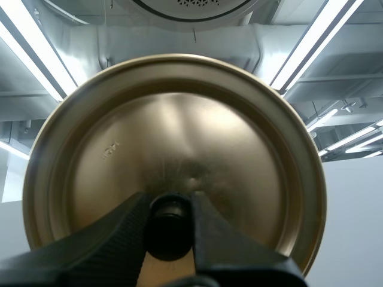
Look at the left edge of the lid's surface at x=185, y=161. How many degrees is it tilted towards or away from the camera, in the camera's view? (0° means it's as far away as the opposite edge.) 3° away
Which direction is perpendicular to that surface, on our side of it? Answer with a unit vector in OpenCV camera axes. x=-0.02, y=0.05, z=-1.00
